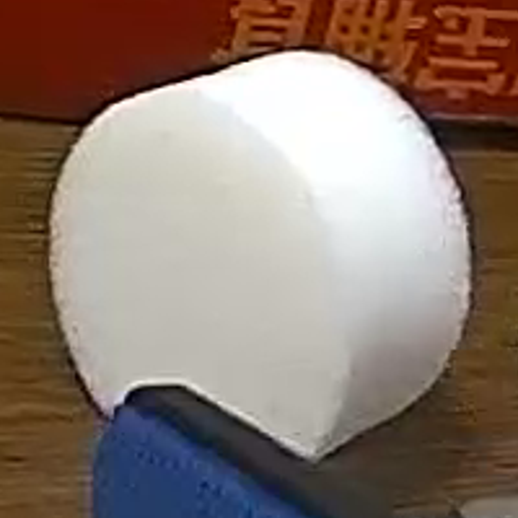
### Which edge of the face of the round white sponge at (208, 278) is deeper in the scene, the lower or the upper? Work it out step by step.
Normal (right, down, forward): [-0.60, 0.26, -0.76]
Result: Lower.

